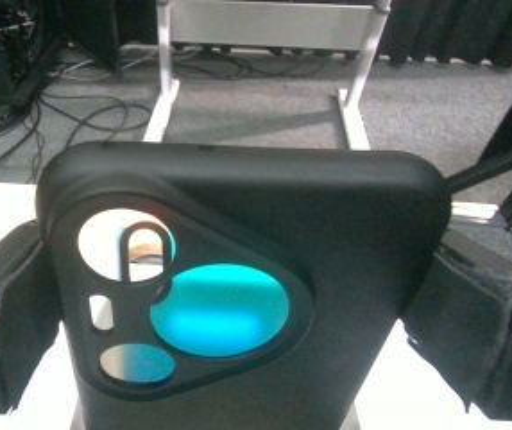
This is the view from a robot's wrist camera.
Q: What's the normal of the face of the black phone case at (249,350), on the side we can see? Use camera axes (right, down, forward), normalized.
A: [0.13, 0.45, -0.88]
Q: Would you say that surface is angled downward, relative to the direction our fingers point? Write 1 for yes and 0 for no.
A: 1
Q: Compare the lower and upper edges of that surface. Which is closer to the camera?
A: Upper.
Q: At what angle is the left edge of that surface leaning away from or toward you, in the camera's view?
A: 8 degrees toward.
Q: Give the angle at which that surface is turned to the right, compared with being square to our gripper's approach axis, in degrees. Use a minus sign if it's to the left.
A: -2
